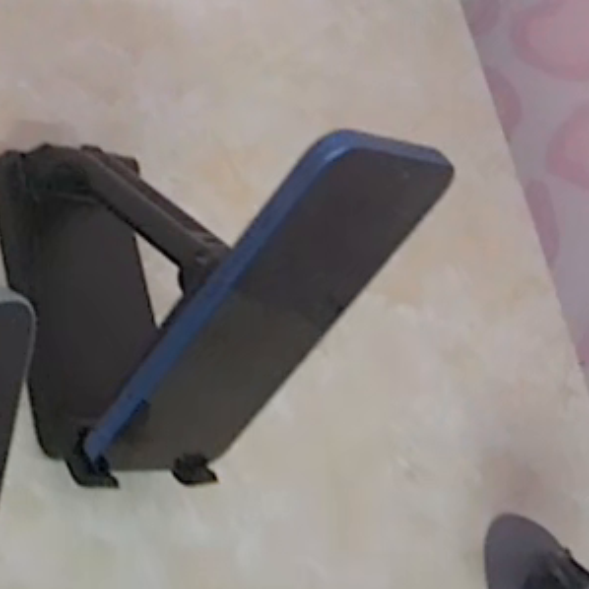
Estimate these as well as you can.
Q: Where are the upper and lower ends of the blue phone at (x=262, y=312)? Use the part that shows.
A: (x=416, y=131) and (x=114, y=488)
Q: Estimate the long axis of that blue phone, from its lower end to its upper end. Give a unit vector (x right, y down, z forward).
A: [0.61, -0.69, -0.38]
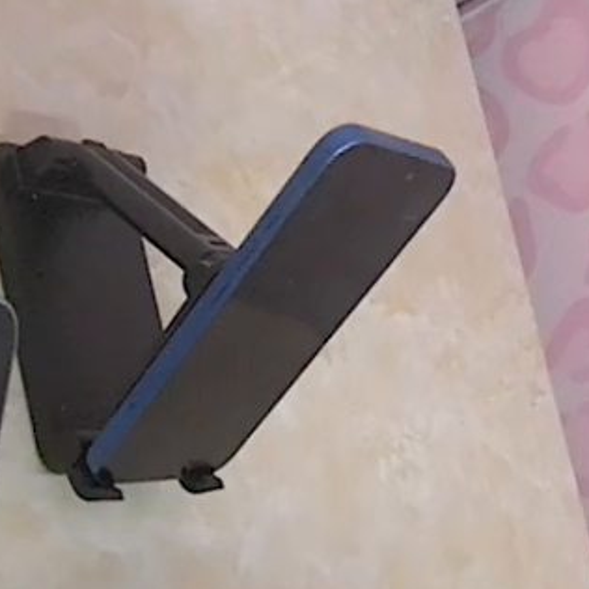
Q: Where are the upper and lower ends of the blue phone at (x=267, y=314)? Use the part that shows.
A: (x=417, y=127) and (x=119, y=498)
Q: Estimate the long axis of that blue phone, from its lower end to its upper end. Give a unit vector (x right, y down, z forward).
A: [0.61, -0.70, -0.38]
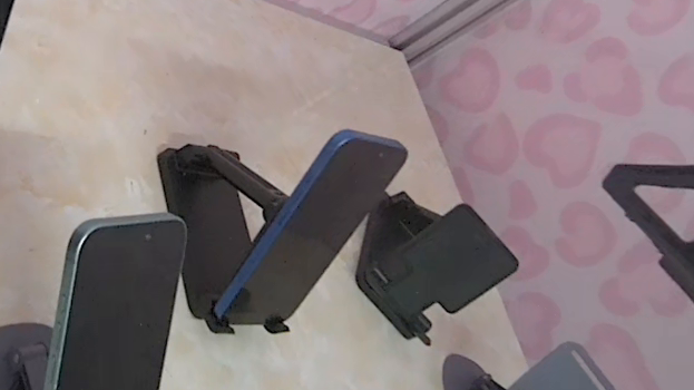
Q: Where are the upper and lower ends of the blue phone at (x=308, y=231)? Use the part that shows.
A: (x=381, y=129) and (x=235, y=334)
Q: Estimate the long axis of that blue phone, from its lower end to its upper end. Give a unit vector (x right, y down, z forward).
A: [0.57, -0.75, -0.35]
